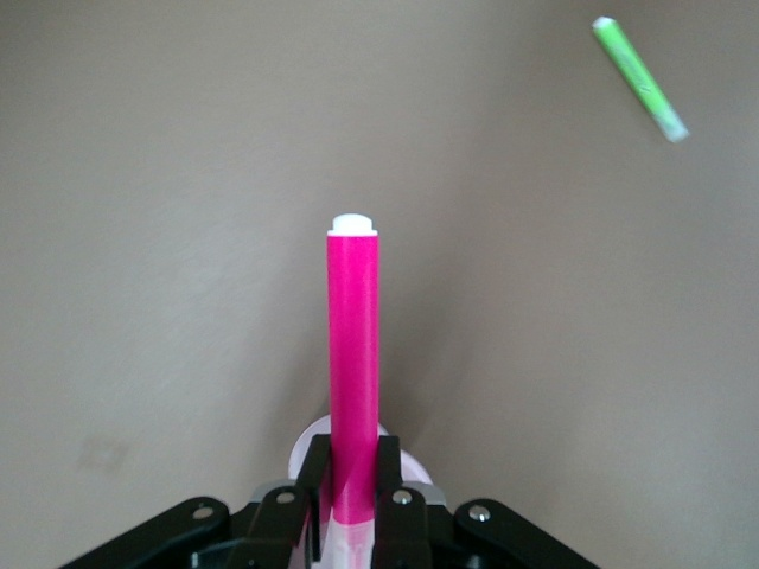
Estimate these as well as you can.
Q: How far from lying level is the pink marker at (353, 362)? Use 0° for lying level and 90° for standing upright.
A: 13 degrees
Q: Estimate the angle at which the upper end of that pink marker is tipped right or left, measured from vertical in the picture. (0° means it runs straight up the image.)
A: Left by 1 degree
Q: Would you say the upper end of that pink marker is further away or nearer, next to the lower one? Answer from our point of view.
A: Nearer
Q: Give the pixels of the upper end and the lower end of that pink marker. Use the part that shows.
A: (351, 213) and (356, 524)
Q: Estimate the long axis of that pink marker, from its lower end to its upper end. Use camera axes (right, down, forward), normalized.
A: (0.00, -0.98, -0.18)
